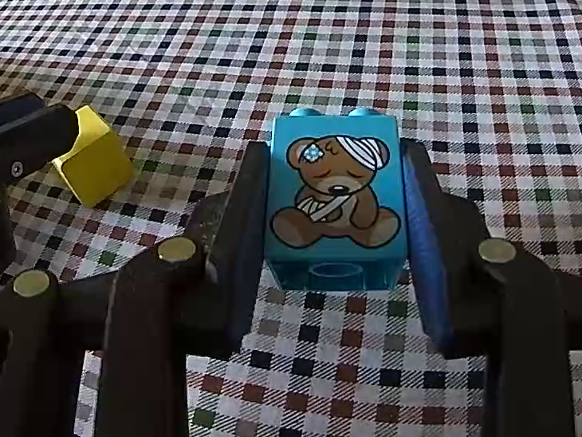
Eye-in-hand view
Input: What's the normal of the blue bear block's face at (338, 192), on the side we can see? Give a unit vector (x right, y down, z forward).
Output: [-0.09, -0.38, -0.92]
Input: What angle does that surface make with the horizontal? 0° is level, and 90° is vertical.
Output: 10°
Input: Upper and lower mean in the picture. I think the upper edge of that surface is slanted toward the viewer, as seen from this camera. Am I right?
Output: no
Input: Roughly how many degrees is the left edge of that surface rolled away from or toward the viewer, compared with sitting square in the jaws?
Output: 2° away
